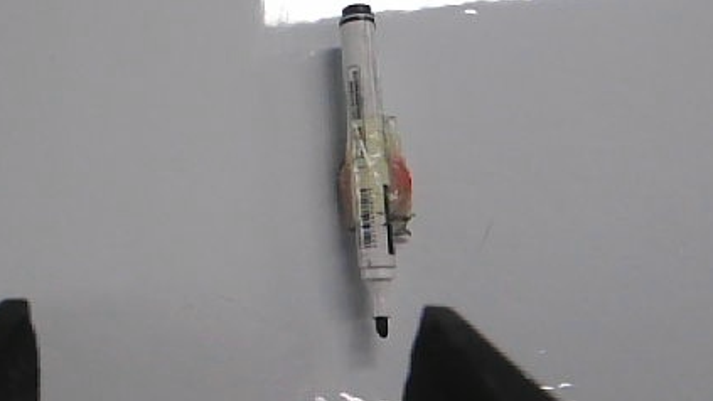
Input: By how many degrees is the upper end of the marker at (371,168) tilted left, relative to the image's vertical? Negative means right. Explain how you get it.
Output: Ends: upper (357,3); lower (385,337)
Result: 5
